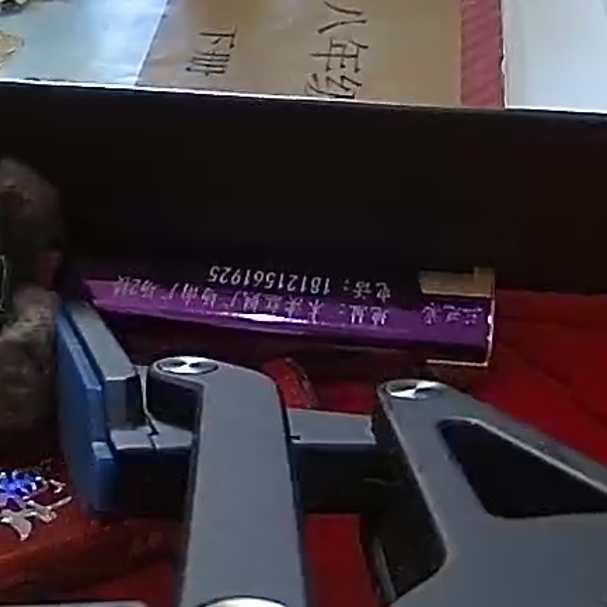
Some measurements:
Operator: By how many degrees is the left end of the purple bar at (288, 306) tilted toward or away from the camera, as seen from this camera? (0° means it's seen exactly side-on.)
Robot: 8° away
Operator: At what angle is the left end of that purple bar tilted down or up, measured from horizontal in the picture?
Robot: 6° up
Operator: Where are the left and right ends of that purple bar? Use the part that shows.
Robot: (81, 281) and (494, 326)
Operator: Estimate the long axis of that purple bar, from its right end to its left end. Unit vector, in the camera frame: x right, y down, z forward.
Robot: (-0.99, -0.12, 0.12)
